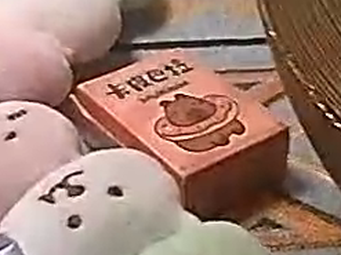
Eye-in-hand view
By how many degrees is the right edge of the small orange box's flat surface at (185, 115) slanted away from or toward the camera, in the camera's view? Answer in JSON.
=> {"direction": "away", "degrees": 1}
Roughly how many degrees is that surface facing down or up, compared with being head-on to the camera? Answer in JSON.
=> {"direction": "up", "degrees": 54}
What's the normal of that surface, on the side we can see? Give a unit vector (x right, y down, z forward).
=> (0.00, -0.80, -0.60)
